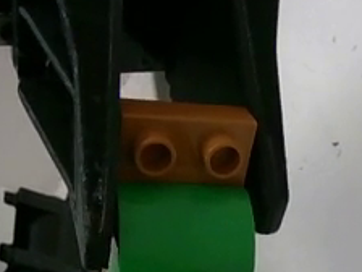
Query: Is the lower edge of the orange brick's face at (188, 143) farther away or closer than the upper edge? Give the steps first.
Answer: Normal (right, down, forward): x=0.24, y=0.15, z=-0.96
Result: Farther away
